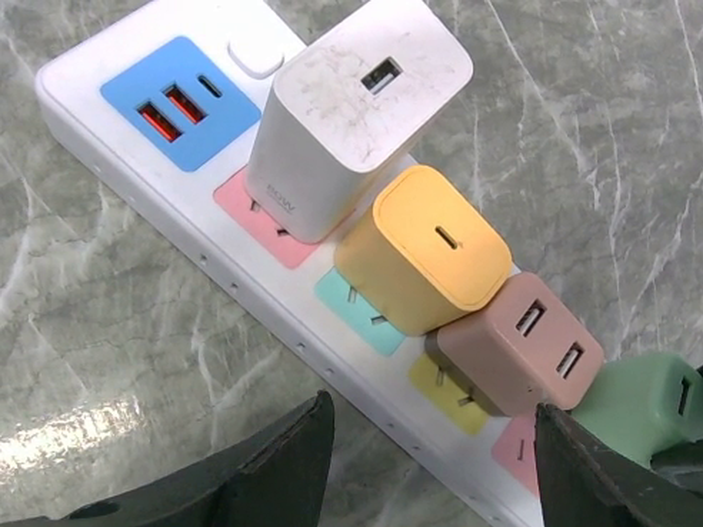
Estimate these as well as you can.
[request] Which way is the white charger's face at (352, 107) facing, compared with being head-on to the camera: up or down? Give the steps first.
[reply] Normal (right, down, forward): (0.29, -0.28, -0.92)
Result: up
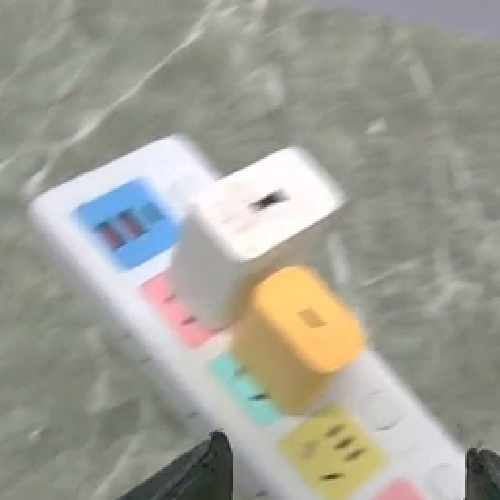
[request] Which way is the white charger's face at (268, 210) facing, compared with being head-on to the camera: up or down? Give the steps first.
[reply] Normal (right, down, forward): (0.26, -0.53, -0.81)
Result: up
